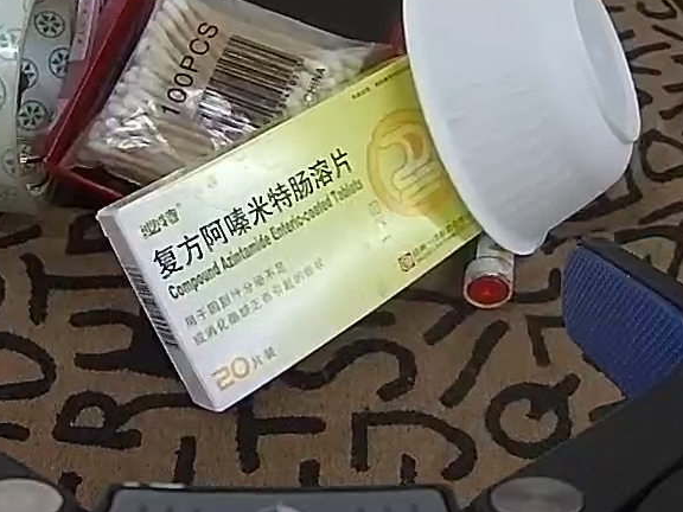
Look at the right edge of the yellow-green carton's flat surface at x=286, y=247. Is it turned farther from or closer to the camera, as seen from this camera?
farther from the camera
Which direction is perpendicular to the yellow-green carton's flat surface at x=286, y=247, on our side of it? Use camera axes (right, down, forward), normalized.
x=0.49, y=-0.01, z=-0.87
